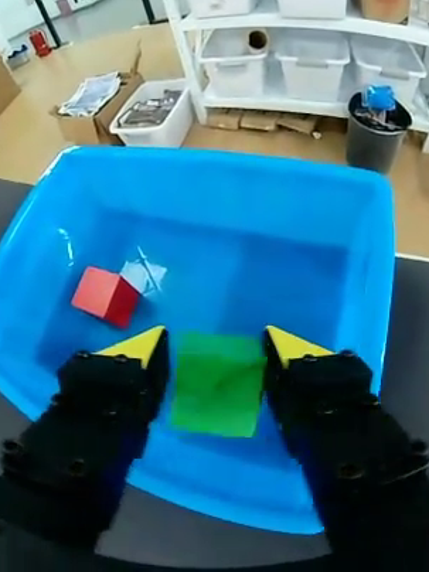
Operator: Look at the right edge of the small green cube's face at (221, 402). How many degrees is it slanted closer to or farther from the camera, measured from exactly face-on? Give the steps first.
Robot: Normal (right, down, forward): (-0.16, 0.21, -0.96)
Result: 9 deg closer
